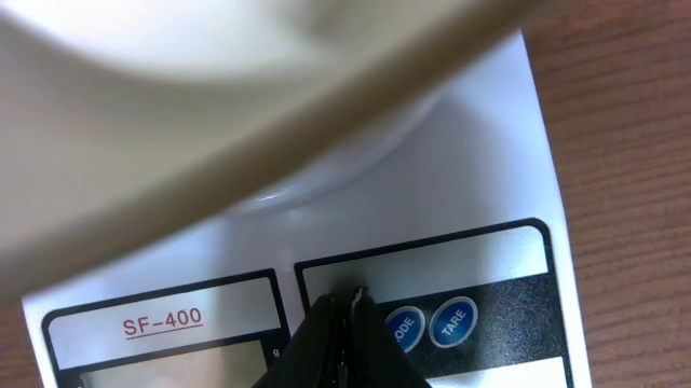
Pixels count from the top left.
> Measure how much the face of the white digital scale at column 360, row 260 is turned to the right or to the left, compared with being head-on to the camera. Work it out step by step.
Normal (right, down, forward): (-0.04, 0.05, -1.00)
Result: 0 degrees.
